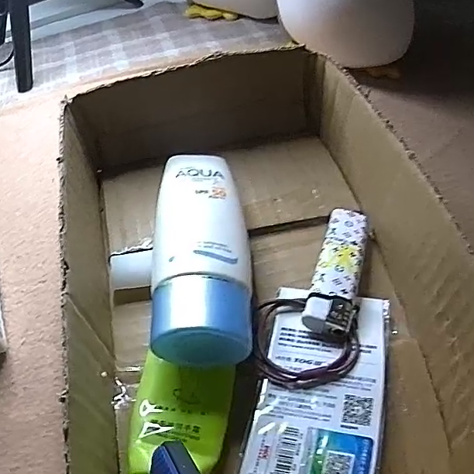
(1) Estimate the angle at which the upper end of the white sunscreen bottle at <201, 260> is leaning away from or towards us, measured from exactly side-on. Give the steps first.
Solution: Ends: upper <192, 155>; lower <204, 366>
Axis, lower to upper (right, down, forward): (-0.09, -0.66, 0.75)
Result: 49° away from us
